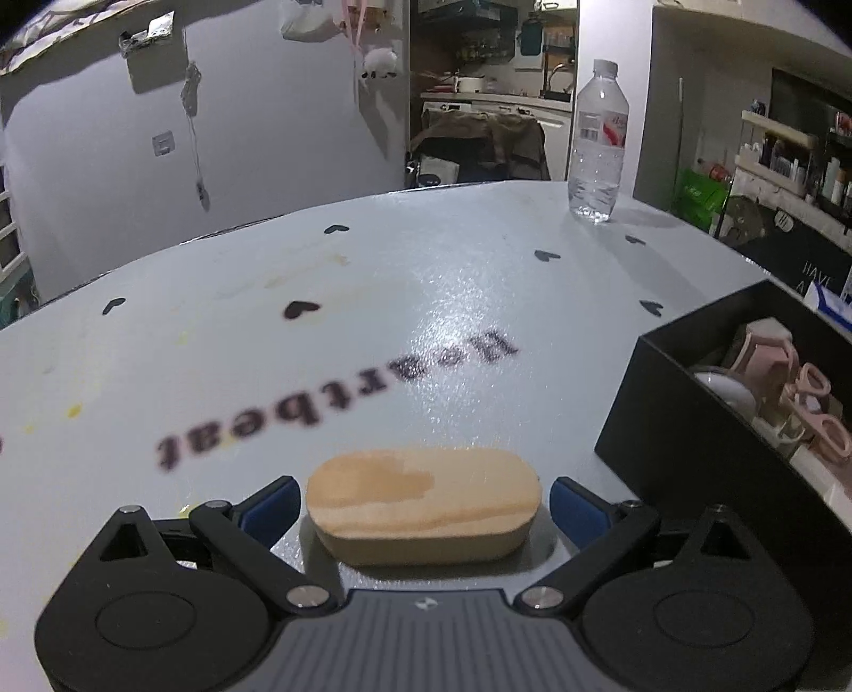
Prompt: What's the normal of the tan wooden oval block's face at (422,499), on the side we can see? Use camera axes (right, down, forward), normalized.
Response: x=-0.01, y=-0.79, z=-0.62

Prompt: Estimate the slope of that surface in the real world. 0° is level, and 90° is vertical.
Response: 1°

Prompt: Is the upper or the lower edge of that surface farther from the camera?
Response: the upper edge

